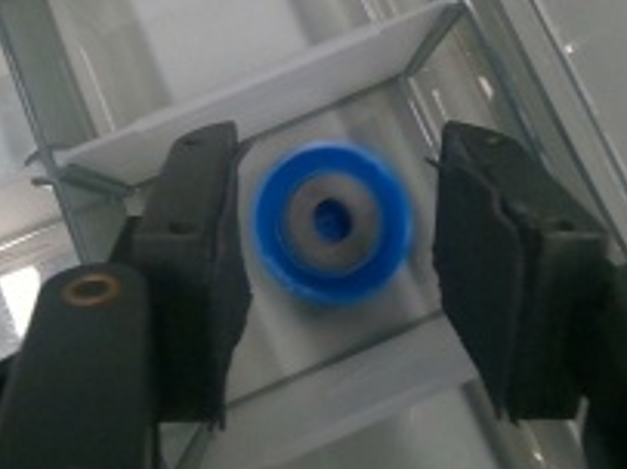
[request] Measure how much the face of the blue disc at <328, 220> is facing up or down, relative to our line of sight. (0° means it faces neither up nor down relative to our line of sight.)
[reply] 11° down.
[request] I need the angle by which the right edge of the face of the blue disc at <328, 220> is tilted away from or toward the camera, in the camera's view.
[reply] 7° away from the camera.
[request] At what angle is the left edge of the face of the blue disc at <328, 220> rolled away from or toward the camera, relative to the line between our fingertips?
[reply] 2° toward the camera.
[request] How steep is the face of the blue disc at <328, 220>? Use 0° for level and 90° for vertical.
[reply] 13°.
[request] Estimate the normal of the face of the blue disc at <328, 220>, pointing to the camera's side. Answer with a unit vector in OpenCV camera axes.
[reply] (0.09, 0.21, -0.97)
